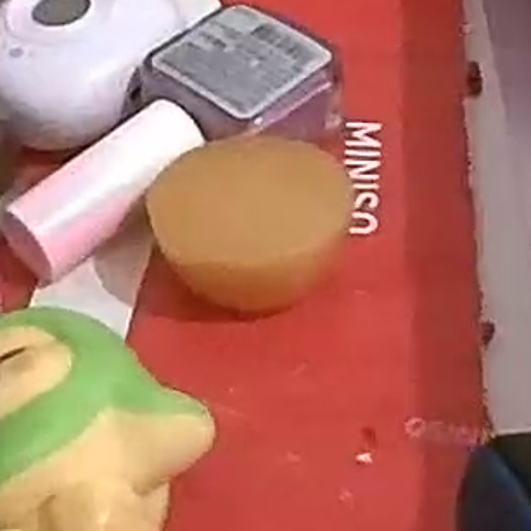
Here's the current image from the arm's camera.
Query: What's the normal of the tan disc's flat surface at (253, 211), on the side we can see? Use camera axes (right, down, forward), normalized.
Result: [-0.06, -0.67, -0.74]
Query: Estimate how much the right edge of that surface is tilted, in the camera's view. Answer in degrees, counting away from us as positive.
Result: -6
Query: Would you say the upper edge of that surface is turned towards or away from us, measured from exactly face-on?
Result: Away.
